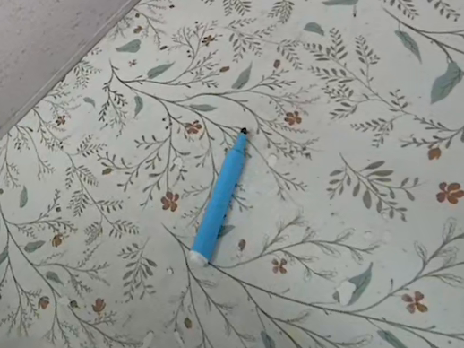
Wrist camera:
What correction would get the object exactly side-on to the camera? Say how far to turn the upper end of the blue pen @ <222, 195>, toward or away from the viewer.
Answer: Turn it toward the viewer by 25 deg.
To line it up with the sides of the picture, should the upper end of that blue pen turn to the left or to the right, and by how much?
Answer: Turn it left by 20 deg.
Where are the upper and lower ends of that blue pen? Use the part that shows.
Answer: <245, 129> and <198, 261>
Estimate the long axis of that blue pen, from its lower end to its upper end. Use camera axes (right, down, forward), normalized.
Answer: (0.33, -0.83, 0.45)
